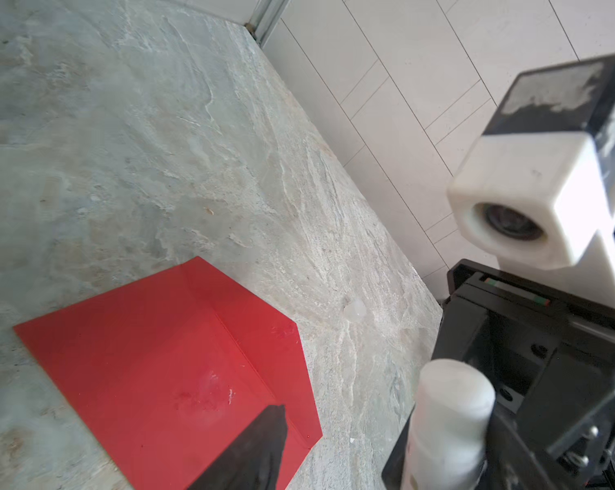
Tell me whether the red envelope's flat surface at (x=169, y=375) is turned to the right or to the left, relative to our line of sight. right
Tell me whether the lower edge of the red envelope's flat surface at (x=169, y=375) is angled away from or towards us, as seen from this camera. towards
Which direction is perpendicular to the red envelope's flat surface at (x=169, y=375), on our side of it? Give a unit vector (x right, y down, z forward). x=0.57, y=-0.49, z=-0.66
